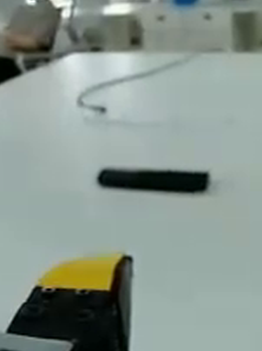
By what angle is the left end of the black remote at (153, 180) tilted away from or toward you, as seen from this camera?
19° away.

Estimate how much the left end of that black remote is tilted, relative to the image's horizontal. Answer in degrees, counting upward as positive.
3

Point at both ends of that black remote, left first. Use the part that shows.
(98, 176) and (209, 182)

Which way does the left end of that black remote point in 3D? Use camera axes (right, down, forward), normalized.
x=-0.93, y=-0.05, z=0.37

